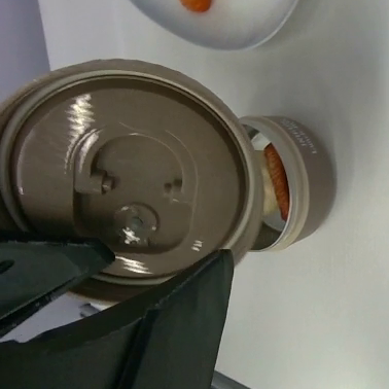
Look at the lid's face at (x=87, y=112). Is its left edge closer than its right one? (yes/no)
no

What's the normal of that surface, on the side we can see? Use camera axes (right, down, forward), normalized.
[-0.16, 0.26, -0.95]

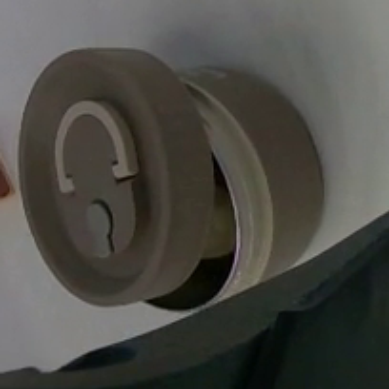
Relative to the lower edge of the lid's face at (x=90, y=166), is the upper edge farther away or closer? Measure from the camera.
closer

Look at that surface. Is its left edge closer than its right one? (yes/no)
no

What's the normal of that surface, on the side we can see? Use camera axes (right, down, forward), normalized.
[-0.80, 0.14, -0.58]

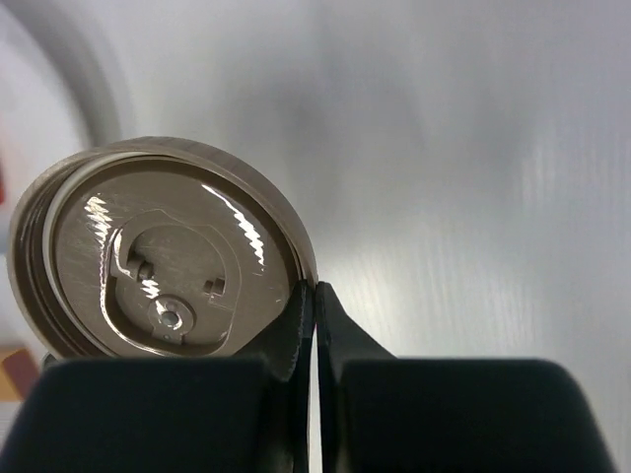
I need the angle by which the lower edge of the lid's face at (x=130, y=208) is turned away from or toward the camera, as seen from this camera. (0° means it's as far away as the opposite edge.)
away by 22°

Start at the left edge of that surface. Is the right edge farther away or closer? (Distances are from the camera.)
closer

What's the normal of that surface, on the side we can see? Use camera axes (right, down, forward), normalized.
[-0.10, 0.38, -0.92]

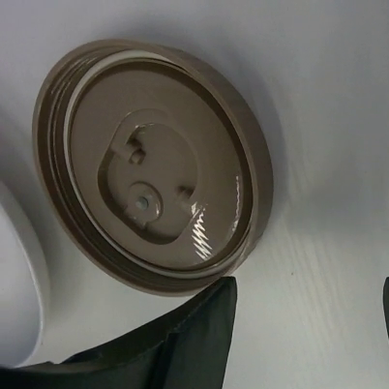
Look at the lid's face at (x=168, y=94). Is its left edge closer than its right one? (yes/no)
no

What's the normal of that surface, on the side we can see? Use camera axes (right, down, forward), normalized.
[-0.52, 0.27, -0.81]

